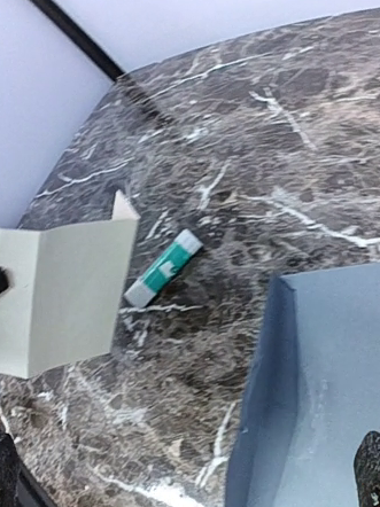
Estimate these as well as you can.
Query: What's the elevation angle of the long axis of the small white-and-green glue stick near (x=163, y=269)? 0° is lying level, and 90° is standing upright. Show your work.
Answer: Ends: upper (x=195, y=236); lower (x=130, y=303)
Axis, lower to upper (right, down, forward): x=0.70, y=-0.72, z=-0.01
Up: x=-0.57, y=-0.50, z=-0.65
Result: 2 degrees.
